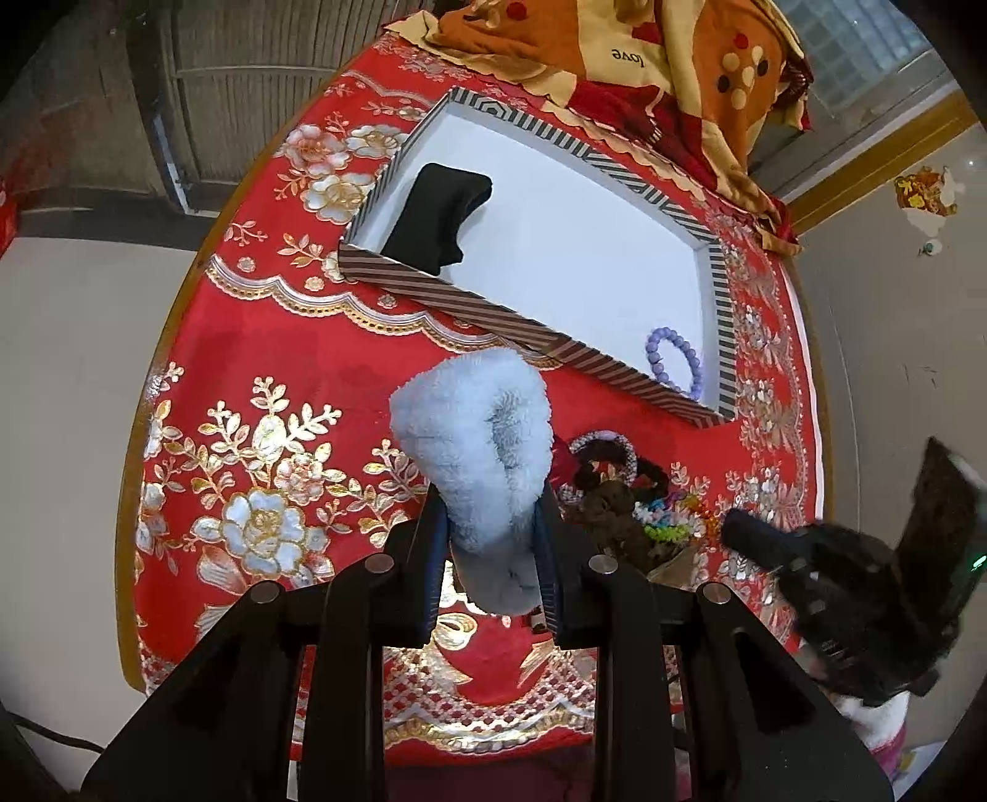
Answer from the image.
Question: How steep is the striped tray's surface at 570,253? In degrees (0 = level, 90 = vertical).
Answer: 0 deg.

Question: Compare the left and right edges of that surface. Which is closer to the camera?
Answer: Left.

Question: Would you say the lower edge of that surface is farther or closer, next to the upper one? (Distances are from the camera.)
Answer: Closer.

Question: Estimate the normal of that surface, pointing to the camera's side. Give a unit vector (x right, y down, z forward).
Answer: [0.36, -0.23, -0.91]

